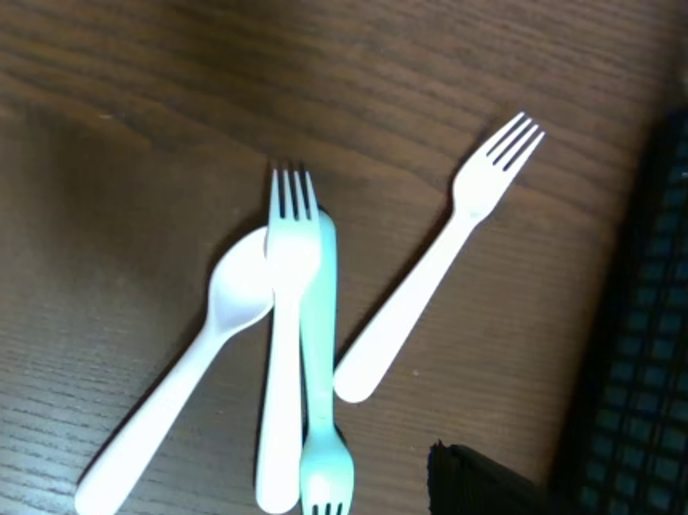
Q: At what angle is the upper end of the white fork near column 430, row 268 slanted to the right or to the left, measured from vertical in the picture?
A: 33 degrees right.
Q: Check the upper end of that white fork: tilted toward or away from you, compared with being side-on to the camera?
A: Away.
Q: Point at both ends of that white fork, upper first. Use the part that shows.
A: column 528, row 115 and column 344, row 400
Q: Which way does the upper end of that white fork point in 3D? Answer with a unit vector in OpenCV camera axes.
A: (0.51, -0.82, 0.27)
